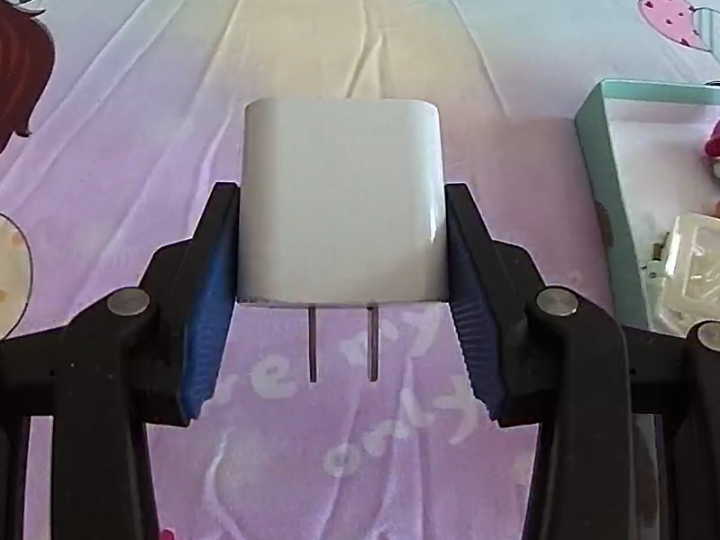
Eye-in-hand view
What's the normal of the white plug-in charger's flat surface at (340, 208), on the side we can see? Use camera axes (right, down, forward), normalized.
(0.10, -0.07, -0.99)
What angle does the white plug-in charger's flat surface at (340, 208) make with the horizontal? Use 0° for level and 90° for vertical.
16°
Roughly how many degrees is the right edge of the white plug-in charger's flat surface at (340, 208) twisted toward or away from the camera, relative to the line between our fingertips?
away by 3°
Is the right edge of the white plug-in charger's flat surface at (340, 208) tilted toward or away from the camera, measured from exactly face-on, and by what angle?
away by 4°
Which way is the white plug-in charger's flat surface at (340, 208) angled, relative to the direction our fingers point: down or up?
up
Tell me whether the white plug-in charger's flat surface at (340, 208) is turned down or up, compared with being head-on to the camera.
up
